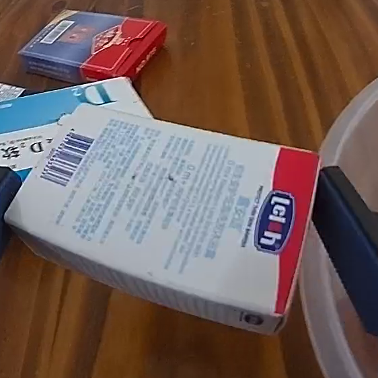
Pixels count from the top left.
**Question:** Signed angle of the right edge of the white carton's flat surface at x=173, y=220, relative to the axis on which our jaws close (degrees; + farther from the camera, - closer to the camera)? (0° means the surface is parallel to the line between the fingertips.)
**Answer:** -6

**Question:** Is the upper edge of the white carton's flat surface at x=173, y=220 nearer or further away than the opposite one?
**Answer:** further away

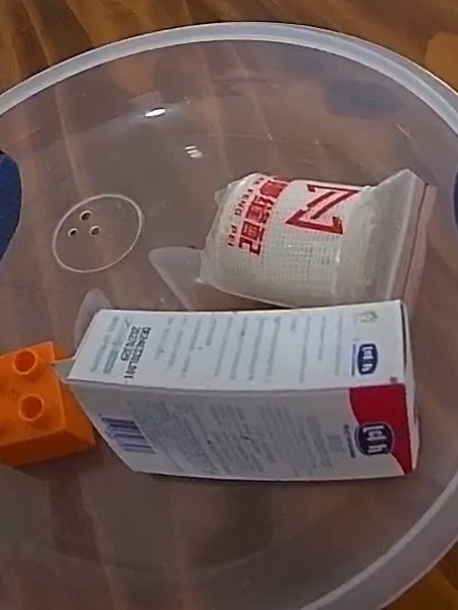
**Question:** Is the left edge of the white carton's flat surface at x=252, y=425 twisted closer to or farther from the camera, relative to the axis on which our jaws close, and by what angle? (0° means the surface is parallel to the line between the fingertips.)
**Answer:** farther from the camera by 9°

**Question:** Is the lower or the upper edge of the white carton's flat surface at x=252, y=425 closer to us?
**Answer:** the upper edge

